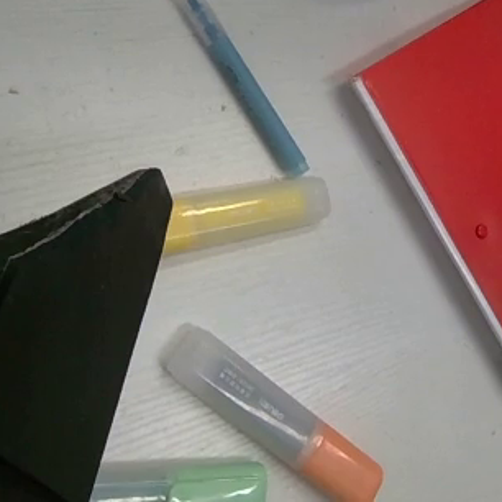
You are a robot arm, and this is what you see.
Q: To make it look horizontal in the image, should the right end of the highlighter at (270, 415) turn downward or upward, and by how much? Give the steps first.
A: Ends: right (375, 494); left (169, 340)
Result: turn it 37° up
